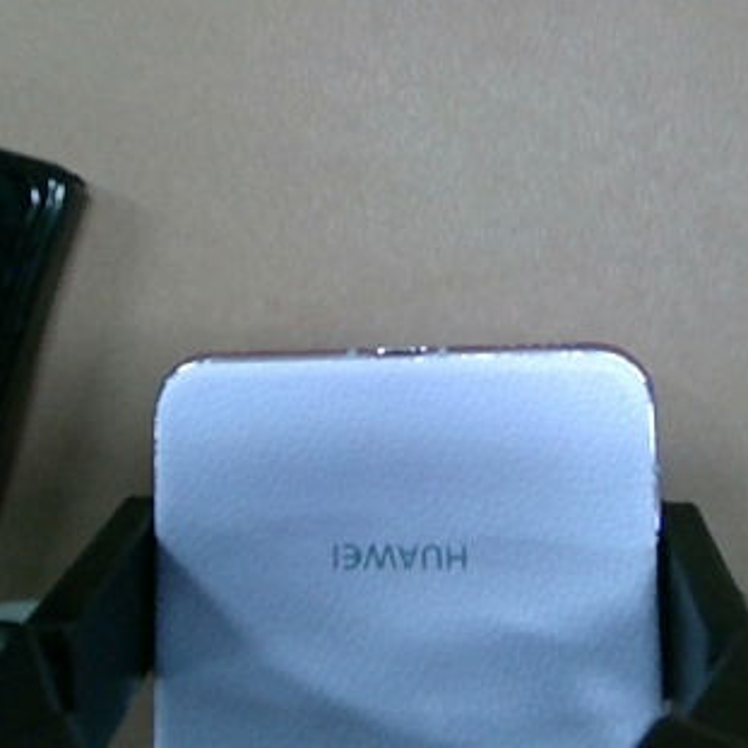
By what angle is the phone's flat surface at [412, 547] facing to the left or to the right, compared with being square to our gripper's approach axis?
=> 1 deg to the left
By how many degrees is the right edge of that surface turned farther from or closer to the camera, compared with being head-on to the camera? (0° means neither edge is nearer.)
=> 5 deg closer to the camera
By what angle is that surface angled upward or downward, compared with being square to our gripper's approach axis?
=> 14 deg upward
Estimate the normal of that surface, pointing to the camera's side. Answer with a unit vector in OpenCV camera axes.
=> [-0.12, 0.04, -0.99]
